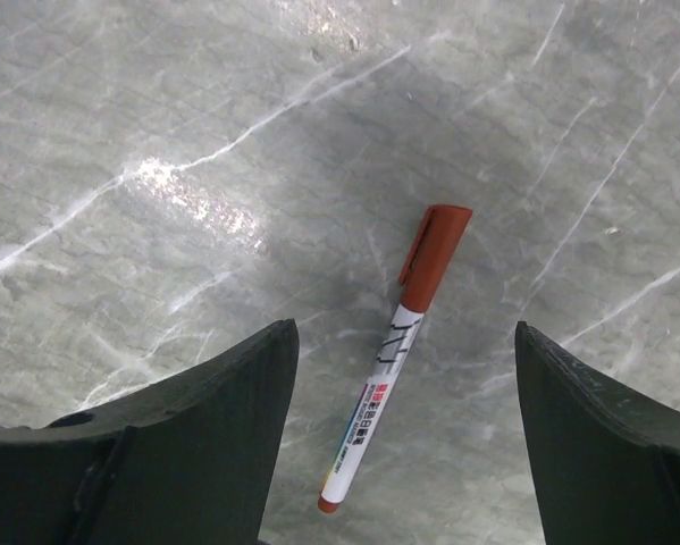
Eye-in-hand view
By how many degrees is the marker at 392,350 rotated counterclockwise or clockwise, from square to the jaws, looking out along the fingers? CW by 25°.
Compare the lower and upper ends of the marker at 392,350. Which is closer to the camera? Upper.
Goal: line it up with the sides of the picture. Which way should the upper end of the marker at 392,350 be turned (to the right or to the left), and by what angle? Turn it left by 22°.
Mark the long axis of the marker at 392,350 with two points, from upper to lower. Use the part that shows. 453,202 and 326,513
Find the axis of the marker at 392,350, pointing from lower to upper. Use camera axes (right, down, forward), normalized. [0.31, -0.89, -0.33]
